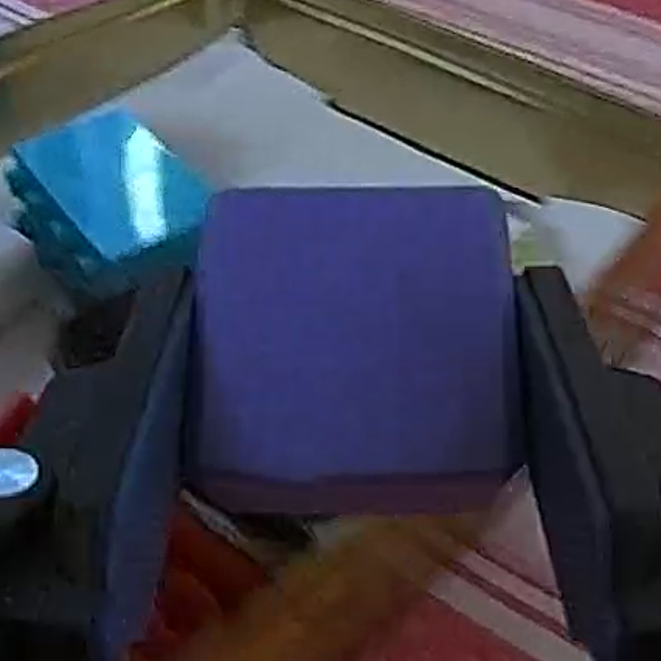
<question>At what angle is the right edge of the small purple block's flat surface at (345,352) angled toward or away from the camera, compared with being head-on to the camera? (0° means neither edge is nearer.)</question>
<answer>3 degrees toward.</answer>
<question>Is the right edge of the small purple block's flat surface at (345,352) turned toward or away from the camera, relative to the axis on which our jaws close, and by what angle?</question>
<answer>3 degrees toward.</answer>
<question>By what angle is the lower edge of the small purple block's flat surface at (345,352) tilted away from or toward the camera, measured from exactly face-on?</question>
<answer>22 degrees toward.</answer>
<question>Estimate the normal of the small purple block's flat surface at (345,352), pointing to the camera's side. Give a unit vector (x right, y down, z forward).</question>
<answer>(-0.07, -0.39, -0.92)</answer>
